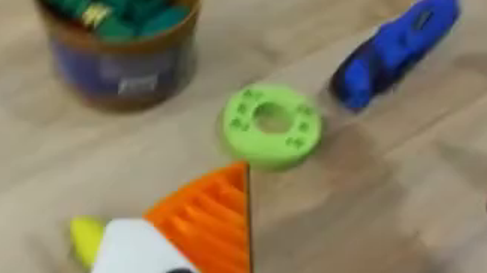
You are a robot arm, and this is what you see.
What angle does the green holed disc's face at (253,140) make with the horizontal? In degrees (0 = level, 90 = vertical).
0°.
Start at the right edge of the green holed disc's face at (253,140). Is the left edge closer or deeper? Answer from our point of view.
Closer.
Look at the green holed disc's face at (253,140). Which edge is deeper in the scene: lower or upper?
Upper.
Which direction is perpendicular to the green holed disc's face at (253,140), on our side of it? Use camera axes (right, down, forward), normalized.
[0.12, -0.60, -0.79]
